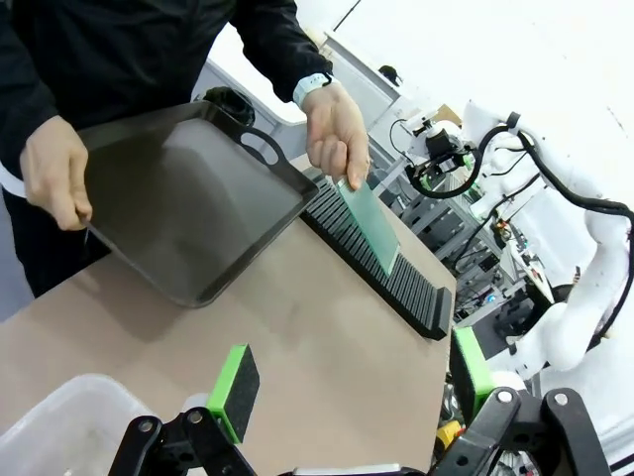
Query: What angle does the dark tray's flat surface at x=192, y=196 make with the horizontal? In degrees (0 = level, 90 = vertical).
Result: 0°
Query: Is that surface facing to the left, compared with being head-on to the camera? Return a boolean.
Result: False
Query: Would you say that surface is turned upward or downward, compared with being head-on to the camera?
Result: Upward
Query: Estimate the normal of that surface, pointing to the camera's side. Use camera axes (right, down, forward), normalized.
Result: x=0.60, y=-0.61, z=-0.53
